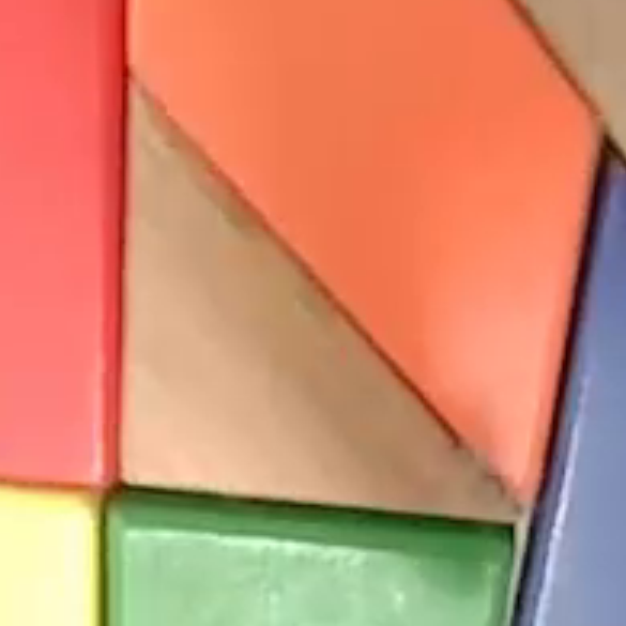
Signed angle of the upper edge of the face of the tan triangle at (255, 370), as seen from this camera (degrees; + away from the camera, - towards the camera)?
-28

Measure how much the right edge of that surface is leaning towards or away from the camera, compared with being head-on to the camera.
towards the camera by 7°

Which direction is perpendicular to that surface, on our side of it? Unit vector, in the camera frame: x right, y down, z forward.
[-0.07, 0.44, -0.90]

